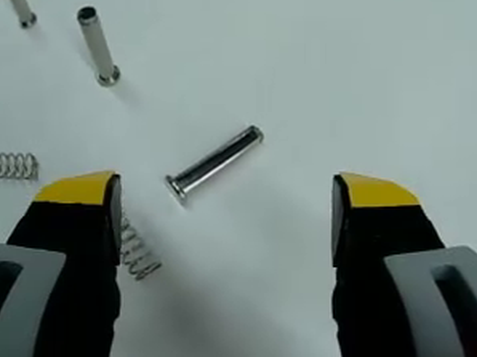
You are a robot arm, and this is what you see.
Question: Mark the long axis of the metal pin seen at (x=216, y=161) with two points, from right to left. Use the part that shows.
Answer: (x=259, y=129) and (x=172, y=191)

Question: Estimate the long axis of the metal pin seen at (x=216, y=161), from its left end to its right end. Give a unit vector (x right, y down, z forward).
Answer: x=0.77, y=-0.60, z=0.22

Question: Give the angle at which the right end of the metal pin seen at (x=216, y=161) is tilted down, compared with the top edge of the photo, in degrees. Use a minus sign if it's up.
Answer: -35

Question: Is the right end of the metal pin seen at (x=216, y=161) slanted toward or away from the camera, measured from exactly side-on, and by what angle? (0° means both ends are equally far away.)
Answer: Away from the camera by 12°.

